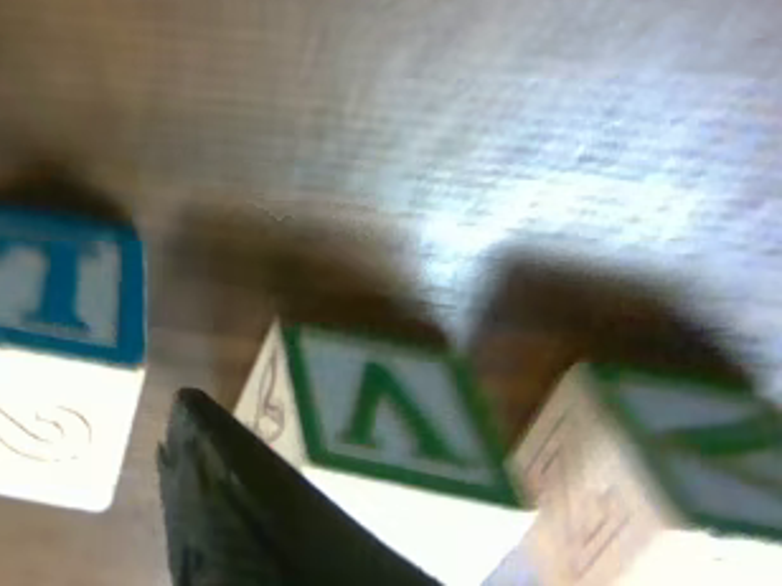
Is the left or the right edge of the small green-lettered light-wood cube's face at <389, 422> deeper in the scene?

Right.

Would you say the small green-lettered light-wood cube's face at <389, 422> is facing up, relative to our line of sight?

Yes.

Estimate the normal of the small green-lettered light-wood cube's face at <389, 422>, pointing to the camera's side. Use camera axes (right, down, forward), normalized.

(0.35, -0.76, -0.55)

